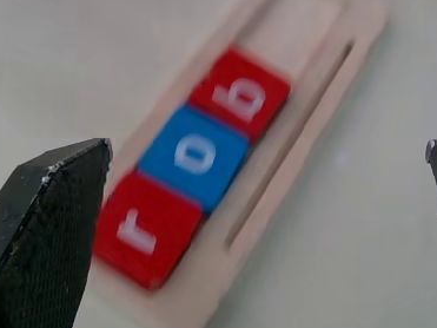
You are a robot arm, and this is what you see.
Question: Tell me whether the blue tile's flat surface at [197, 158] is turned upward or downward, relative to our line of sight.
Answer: Upward

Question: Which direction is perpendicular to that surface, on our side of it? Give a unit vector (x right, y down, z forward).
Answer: [0.08, -0.39, -0.92]

